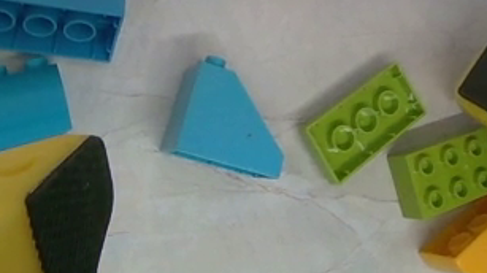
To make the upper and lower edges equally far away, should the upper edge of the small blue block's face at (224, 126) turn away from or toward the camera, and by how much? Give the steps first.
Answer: Normal (right, down, forward): x=0.30, y=-0.03, z=-0.95
Result: turn it toward the camera by 3 degrees
